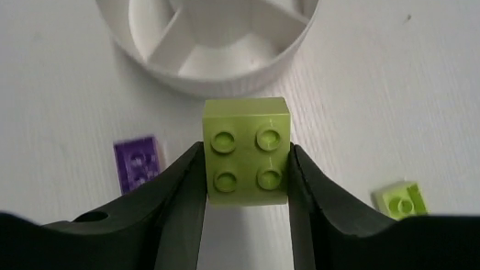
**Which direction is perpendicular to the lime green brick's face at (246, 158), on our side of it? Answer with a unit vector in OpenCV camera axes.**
(0.04, 0.29, -0.96)

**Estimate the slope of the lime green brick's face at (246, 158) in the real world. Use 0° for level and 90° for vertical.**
21°

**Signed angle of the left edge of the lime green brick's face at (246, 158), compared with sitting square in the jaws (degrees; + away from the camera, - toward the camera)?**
-6

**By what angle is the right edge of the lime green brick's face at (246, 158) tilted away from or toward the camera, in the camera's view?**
4° away

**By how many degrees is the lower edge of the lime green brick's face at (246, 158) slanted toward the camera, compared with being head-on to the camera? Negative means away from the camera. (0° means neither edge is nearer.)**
-21

